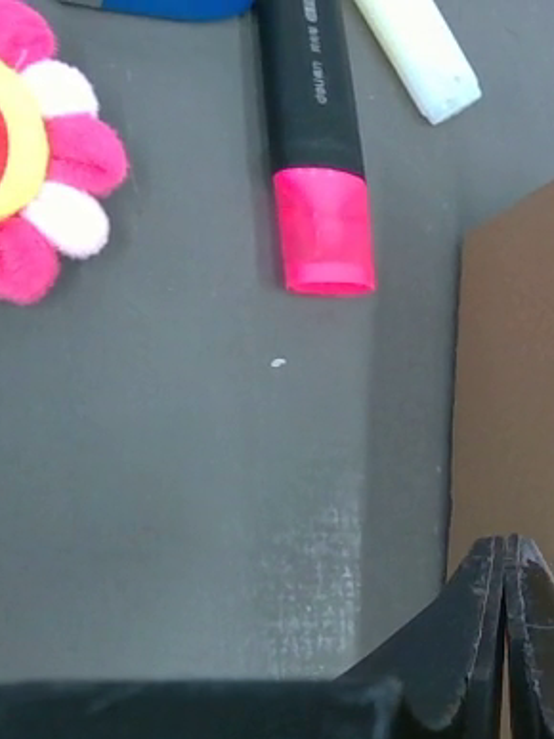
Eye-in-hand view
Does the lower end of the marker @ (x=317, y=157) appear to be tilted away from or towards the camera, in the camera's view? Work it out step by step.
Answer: Ends: lower (x=333, y=295); upper (x=298, y=0)
Axis, upper to lower (right, down, forward): (0.10, 0.98, -0.19)
Result: towards
